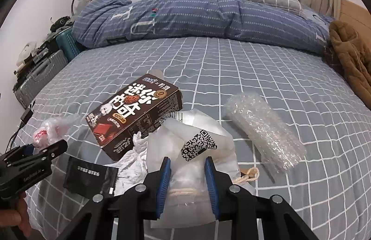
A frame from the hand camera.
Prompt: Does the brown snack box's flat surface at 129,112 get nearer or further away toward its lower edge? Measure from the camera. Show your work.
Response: Normal (right, down, forward): (-0.07, -0.66, -0.75)
Result: nearer

